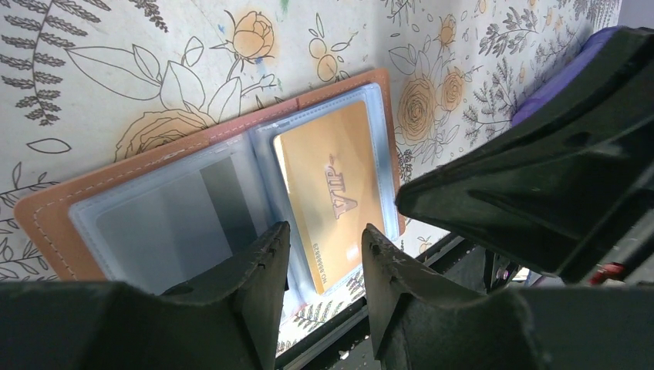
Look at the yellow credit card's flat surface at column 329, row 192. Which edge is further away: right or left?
right
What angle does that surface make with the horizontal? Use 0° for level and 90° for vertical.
2°
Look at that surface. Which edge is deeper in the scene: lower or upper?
lower
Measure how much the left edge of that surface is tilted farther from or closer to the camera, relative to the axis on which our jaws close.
closer by 41°
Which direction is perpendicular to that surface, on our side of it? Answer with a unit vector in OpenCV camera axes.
[0.65, 0.19, -0.73]
